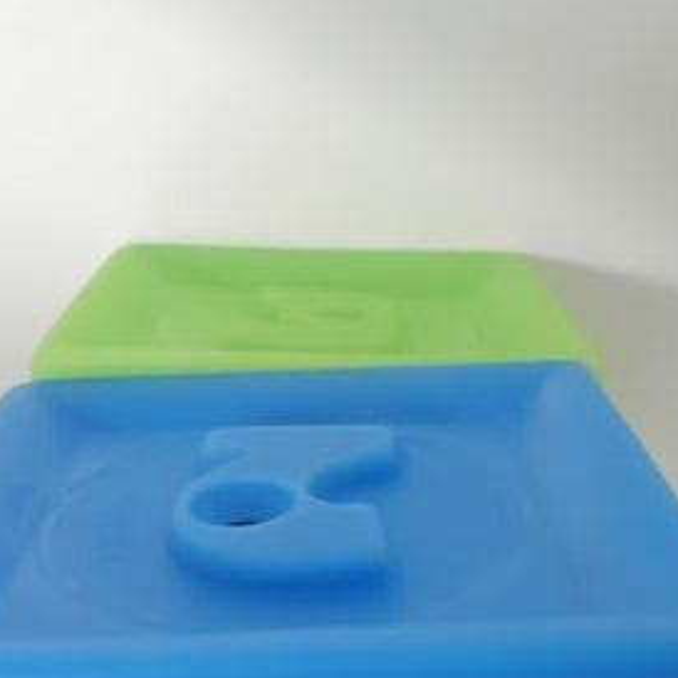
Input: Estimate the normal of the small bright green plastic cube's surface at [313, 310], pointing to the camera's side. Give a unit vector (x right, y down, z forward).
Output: [0.04, -0.96, -0.28]
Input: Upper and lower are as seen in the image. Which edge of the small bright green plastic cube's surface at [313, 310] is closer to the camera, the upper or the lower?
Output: The lower edge.
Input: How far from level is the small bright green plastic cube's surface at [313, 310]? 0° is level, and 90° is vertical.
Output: 88 degrees.
